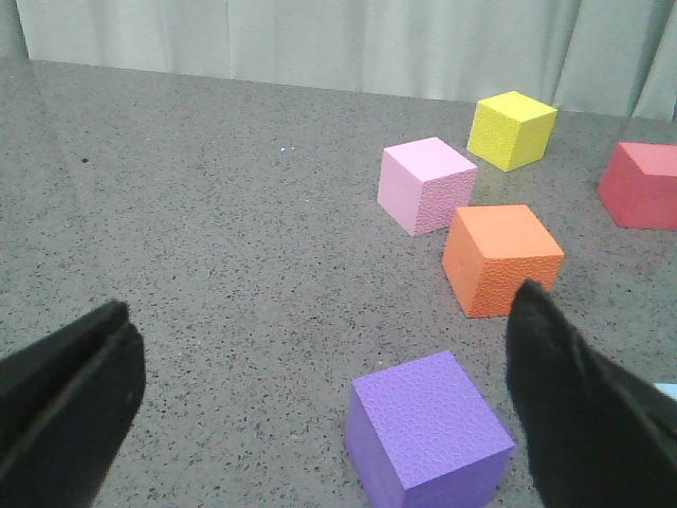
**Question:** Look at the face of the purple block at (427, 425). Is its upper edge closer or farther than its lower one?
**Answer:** farther

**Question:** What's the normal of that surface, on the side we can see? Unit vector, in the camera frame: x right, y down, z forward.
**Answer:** x=0.05, y=-0.76, z=-0.65

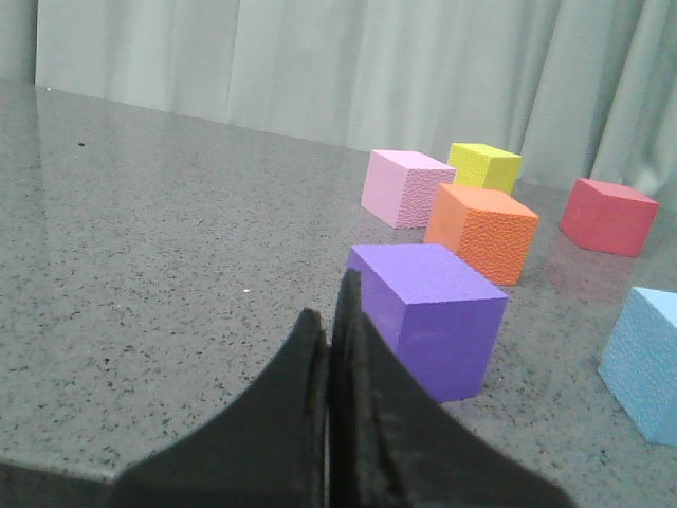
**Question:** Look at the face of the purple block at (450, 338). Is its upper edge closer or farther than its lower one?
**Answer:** closer

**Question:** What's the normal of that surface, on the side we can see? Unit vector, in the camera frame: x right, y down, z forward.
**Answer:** x=0.40, y=0.41, z=-0.82

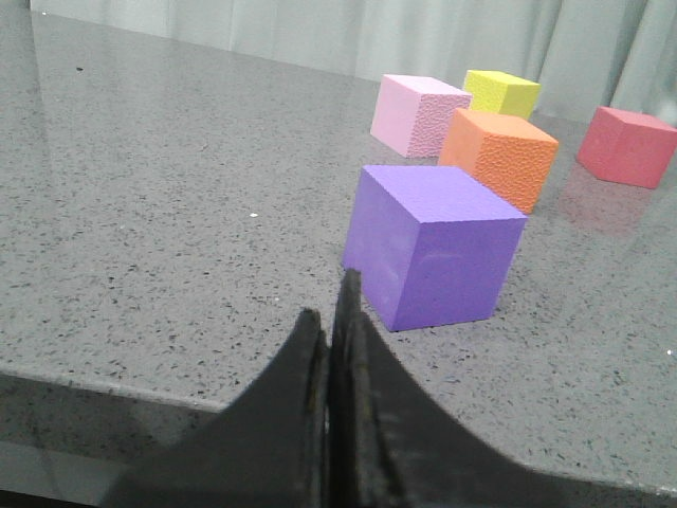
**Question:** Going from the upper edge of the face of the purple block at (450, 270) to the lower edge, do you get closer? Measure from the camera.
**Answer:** no

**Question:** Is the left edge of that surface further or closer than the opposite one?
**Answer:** closer

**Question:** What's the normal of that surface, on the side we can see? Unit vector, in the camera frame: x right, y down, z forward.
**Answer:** x=0.38, y=0.52, z=-0.77

